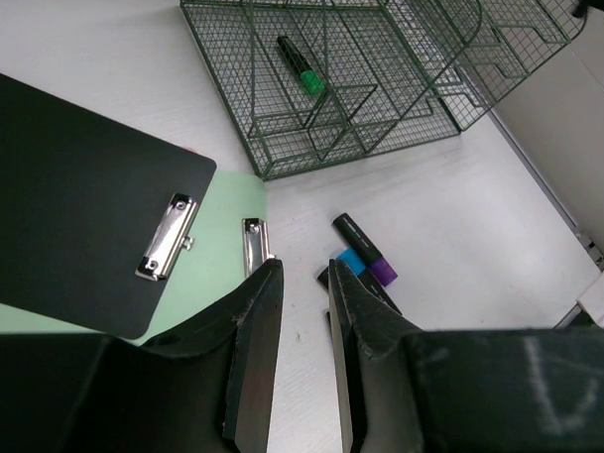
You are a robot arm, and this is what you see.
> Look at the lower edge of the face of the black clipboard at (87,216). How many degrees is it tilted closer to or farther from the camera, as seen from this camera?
25 degrees closer
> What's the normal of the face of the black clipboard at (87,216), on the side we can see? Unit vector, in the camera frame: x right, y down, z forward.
(0.35, -0.40, -0.85)
